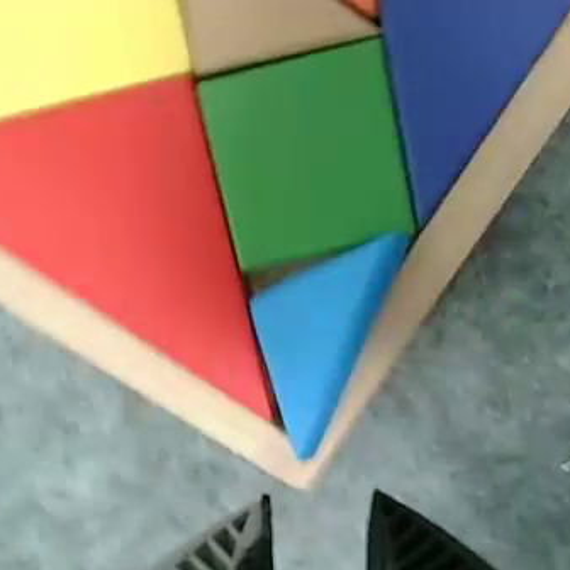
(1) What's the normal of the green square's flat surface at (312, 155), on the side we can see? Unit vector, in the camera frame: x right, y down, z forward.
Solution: [-0.15, 0.10, -0.98]
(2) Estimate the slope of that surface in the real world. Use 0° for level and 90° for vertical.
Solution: 3°
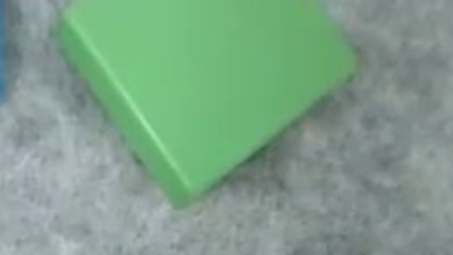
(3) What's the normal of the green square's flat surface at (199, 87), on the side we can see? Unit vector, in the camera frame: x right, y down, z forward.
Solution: [0.34, -0.21, -0.92]
